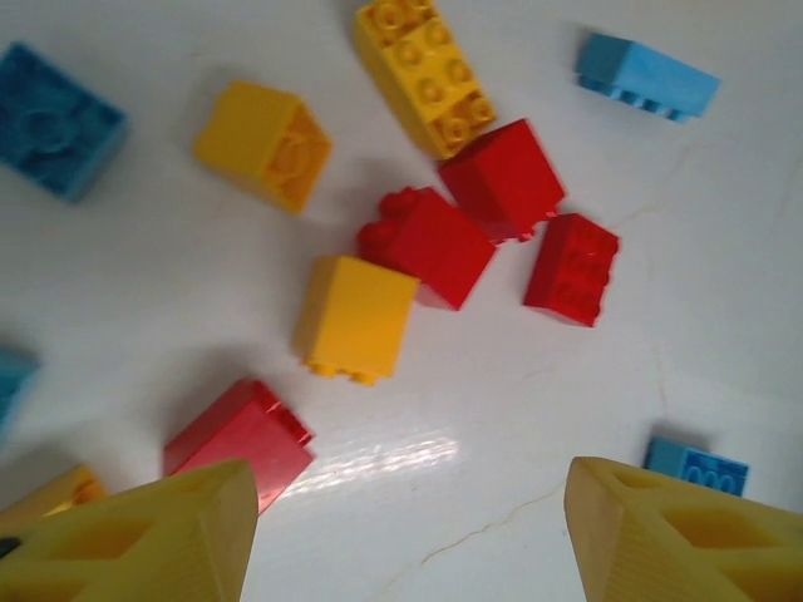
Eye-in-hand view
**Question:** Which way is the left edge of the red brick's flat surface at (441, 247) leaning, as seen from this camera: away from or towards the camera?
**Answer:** Towards the camera.

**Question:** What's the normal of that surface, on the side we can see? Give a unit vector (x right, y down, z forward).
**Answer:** x=0.41, y=0.05, z=-0.91

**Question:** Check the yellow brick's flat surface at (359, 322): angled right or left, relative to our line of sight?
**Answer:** Right.

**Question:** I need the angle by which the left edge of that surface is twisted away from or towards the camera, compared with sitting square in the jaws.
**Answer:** Towards the camera by 25°.

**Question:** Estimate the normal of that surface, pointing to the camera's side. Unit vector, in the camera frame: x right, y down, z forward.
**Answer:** x=0.41, y=0.07, z=-0.91

